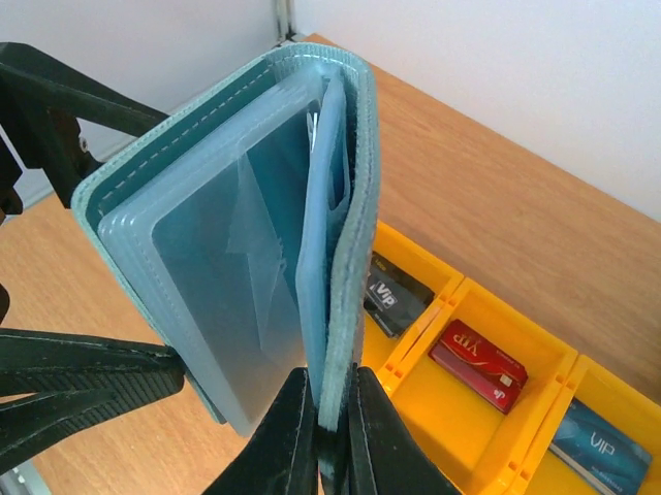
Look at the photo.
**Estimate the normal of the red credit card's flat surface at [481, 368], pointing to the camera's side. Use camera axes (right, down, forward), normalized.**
[0.00, -0.50, -0.87]

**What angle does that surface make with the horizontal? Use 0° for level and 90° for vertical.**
1°

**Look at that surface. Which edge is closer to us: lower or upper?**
the lower edge

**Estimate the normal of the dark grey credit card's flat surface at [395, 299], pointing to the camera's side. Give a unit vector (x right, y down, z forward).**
[0.02, -0.50, -0.87]

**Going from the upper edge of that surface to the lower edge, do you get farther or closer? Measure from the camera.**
closer

